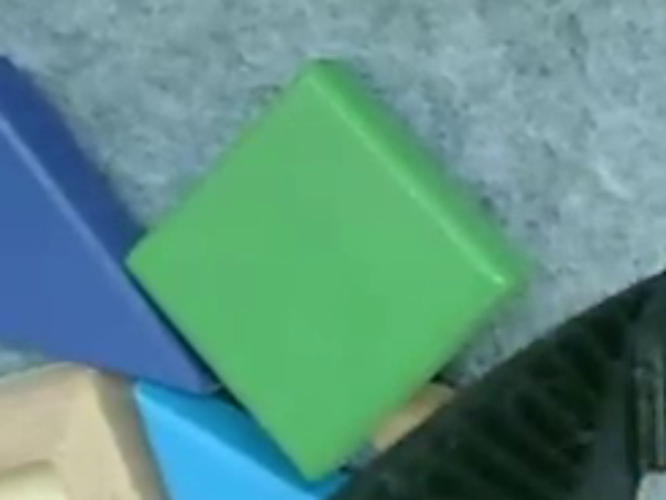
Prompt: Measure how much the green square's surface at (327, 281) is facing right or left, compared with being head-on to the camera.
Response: 29 degrees left

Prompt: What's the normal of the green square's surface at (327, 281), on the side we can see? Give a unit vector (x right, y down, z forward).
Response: (-0.47, 0.17, -0.87)

